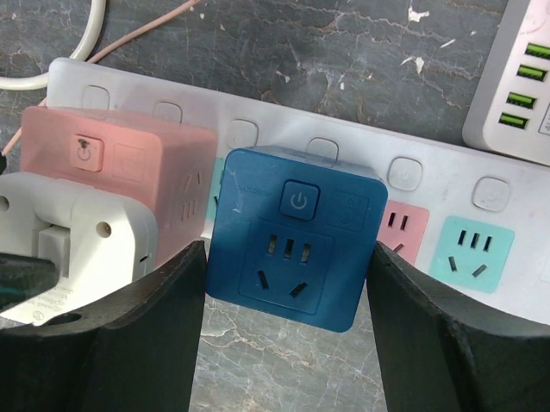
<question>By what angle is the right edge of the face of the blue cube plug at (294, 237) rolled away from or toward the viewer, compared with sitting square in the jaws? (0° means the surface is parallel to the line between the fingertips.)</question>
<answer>Toward by 7°.</answer>
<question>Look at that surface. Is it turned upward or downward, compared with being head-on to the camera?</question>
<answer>Down.</answer>
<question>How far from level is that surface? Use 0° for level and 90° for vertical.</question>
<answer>2°.</answer>
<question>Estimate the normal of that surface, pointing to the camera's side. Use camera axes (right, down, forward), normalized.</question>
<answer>(-0.17, 0.15, -0.97)</answer>
